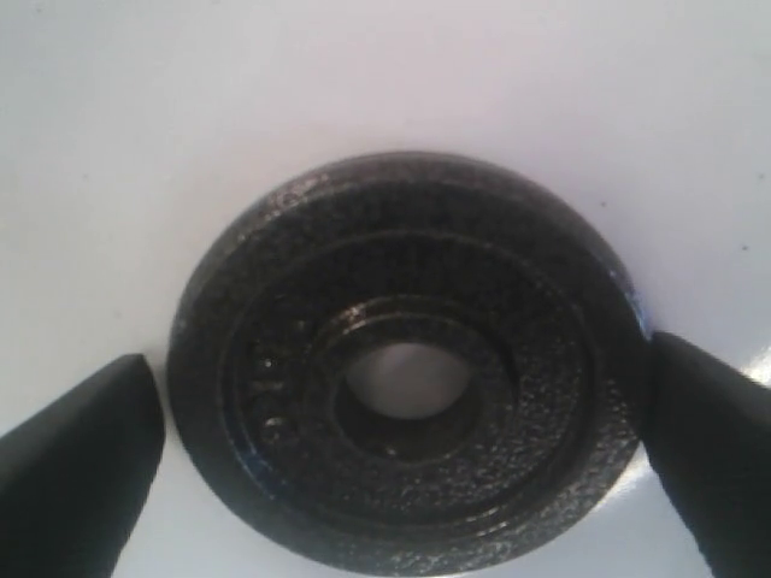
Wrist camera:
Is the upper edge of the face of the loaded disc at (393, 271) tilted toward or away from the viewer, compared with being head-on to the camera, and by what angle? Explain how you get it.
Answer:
Normal (right, down, forward): (0.01, 0.36, -0.93)
Result: 19° toward.
